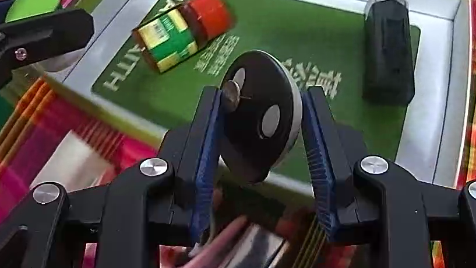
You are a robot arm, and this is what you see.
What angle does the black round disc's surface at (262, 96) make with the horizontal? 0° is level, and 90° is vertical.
39 degrees

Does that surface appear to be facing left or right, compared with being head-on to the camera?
Left

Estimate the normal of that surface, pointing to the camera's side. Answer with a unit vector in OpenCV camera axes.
(-0.70, -0.05, -0.72)

